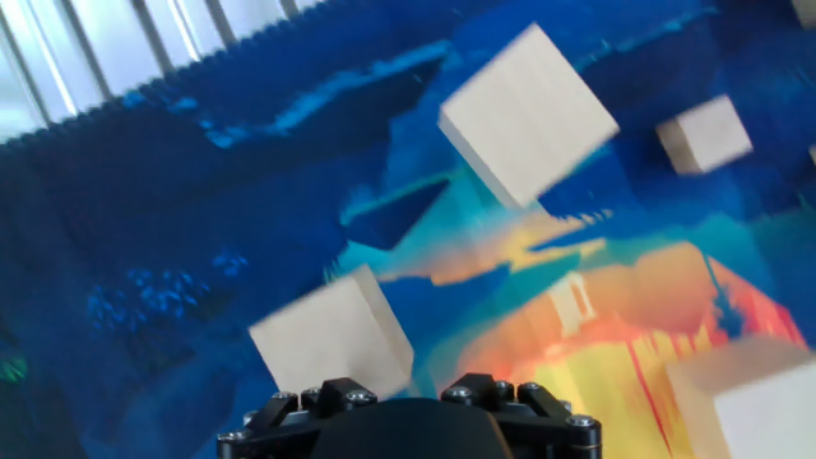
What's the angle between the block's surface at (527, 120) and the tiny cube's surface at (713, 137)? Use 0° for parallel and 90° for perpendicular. 0 degrees
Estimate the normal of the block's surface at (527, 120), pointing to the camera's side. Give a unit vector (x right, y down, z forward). (-0.05, 0.03, -1.00)
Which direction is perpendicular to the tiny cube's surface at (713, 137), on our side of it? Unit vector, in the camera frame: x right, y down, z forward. (-0.05, 0.03, -1.00)
